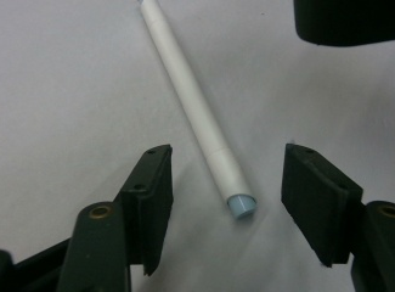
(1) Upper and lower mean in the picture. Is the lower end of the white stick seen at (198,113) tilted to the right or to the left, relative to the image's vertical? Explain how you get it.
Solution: Ends: lower (246,214); upper (144,0)
Result: To the right.
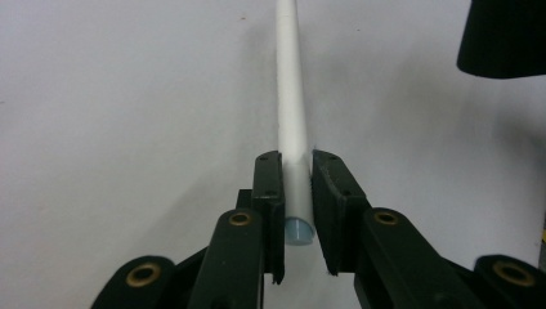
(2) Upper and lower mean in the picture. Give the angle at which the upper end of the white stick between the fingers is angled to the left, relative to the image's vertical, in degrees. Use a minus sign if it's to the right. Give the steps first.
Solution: Ends: upper (284,0); lower (300,244)
Result: 4
